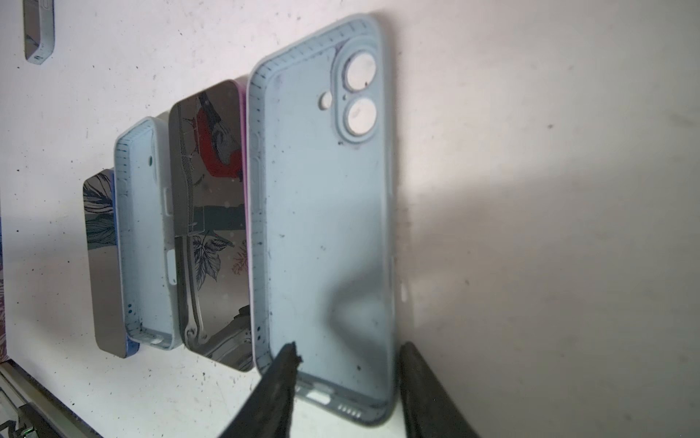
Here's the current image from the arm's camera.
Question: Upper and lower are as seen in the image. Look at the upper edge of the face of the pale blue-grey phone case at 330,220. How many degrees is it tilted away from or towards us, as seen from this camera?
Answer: towards by 2 degrees

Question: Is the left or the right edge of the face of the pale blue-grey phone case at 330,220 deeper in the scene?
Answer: left

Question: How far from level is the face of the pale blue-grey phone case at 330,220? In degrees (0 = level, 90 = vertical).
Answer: 0 degrees

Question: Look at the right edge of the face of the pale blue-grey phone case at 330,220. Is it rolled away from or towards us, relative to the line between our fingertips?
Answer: towards

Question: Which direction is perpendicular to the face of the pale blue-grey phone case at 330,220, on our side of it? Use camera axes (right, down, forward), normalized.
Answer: (-0.46, 0.03, -0.89)

